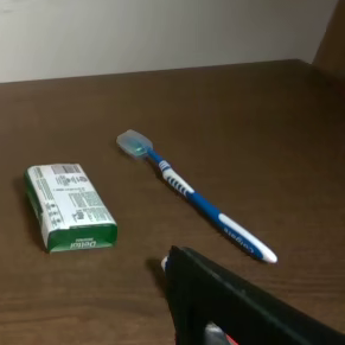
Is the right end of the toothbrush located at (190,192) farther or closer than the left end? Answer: closer
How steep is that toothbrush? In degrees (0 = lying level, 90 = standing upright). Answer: 0 degrees
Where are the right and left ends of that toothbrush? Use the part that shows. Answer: (271,265) and (123,132)
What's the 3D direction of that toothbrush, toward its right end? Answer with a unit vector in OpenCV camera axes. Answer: [0.55, 0.55, -0.62]
